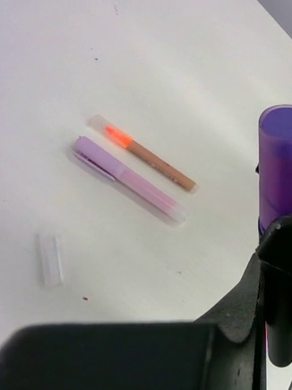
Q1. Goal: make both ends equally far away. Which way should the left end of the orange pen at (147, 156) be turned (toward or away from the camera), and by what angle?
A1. Turn it 5 deg toward the camera.

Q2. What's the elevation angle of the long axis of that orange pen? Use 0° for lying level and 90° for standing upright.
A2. 1 deg.

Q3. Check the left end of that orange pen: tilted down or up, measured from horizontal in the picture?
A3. Up.

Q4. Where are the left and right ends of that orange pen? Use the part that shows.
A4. (92, 118) and (196, 190)

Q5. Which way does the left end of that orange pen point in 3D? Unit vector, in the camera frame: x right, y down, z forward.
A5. x=-0.82, y=-0.57, z=0.03

